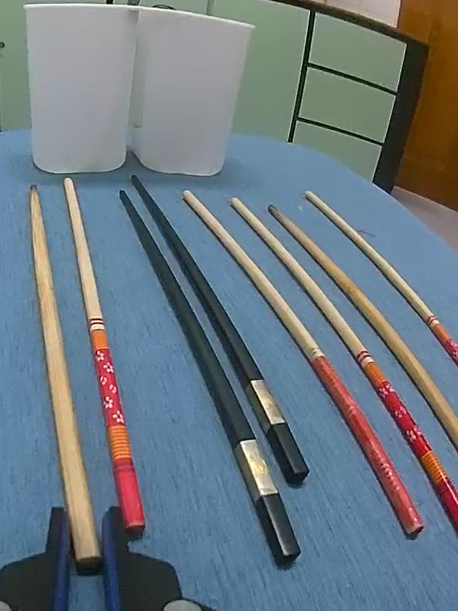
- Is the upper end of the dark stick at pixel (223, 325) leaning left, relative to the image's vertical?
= Yes.
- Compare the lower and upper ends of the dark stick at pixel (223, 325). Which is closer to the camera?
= Lower.
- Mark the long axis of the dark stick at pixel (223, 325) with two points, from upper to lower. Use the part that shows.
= (132, 175) and (301, 482)
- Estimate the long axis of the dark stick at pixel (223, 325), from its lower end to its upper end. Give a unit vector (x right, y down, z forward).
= [-0.35, -0.59, 0.73]
